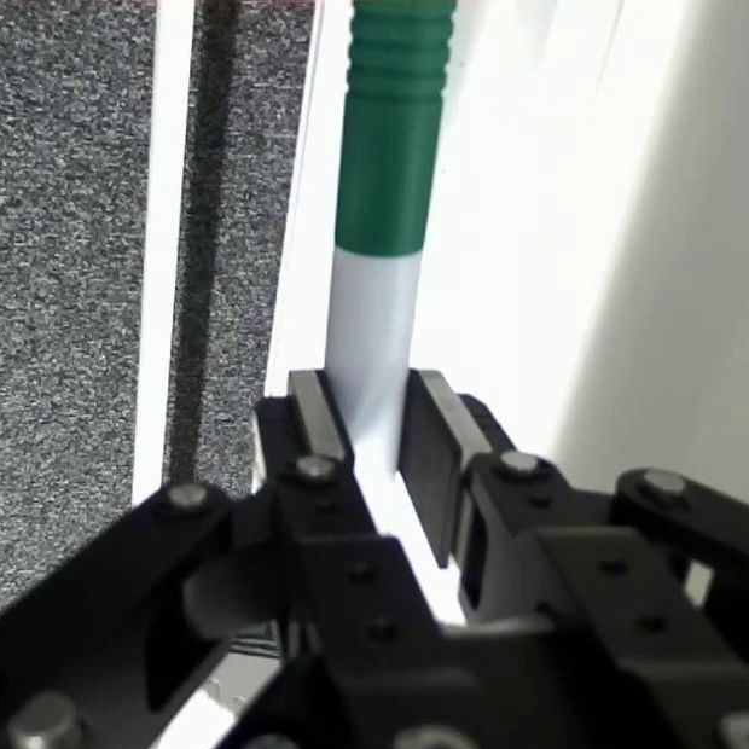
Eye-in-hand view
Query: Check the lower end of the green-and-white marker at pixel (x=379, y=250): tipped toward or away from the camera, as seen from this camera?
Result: away
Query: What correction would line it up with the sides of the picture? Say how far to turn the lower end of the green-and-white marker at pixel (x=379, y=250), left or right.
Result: turn it 5 degrees right
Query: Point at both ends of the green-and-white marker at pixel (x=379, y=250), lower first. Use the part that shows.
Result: (x=360, y=471) and (x=401, y=0)
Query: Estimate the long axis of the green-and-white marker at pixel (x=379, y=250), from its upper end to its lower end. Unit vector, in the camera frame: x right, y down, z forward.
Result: x=-0.08, y=0.93, z=0.36
